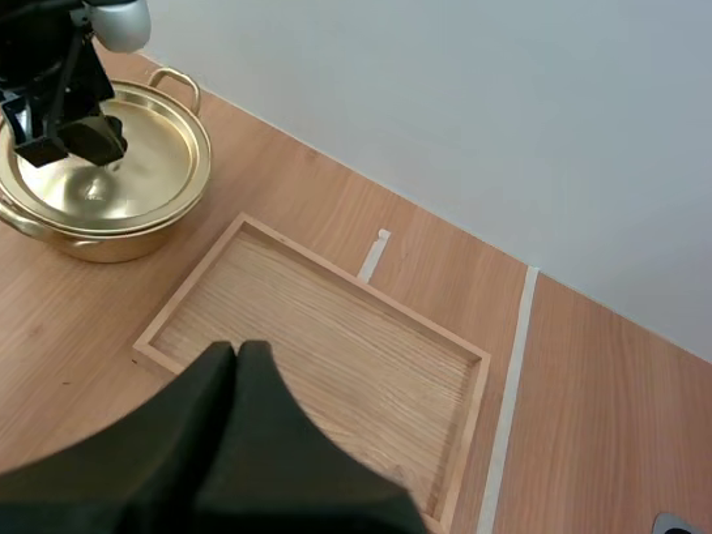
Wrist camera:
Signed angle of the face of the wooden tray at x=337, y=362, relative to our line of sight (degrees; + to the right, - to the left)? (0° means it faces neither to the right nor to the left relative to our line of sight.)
19
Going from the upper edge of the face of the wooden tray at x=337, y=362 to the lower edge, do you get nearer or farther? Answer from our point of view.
Nearer
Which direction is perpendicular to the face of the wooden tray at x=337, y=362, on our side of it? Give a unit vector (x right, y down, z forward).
(0.33, -0.51, -0.79)
